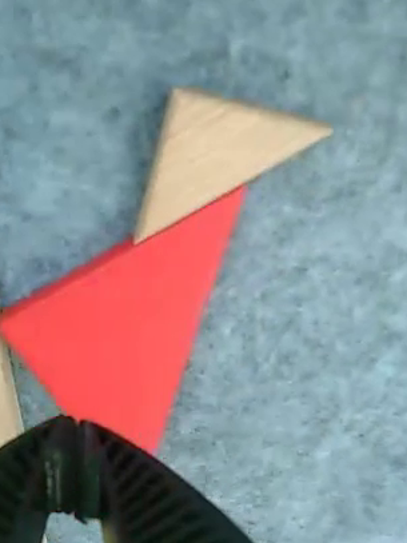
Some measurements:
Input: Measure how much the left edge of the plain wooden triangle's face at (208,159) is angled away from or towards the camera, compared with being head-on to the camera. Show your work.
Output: Normal (right, down, forward): [0.12, 0.44, -0.89]
Result: towards the camera by 7 deg
